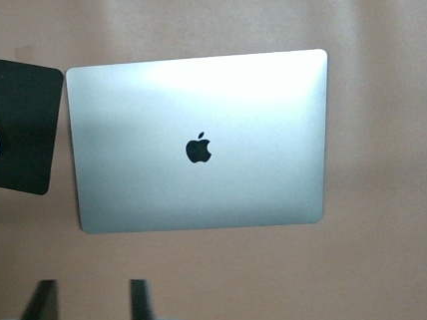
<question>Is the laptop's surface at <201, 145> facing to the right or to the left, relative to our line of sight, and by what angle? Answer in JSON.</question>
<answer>{"direction": "right", "degrees": 9}</answer>
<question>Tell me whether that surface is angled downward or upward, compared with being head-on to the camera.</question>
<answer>Down.</answer>
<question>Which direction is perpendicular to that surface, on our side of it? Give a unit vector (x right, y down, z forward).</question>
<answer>(0.18, 0.21, -0.96)</answer>
